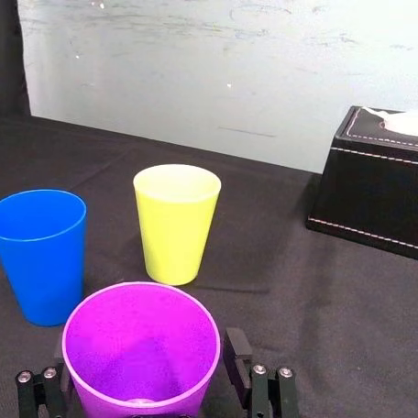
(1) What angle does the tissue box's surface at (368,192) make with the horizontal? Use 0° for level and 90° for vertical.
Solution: 90 degrees.
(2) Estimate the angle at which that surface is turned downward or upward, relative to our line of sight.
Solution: 23 degrees down.
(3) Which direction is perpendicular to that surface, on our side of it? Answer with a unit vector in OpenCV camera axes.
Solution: (-0.39, 0.42, -0.82)
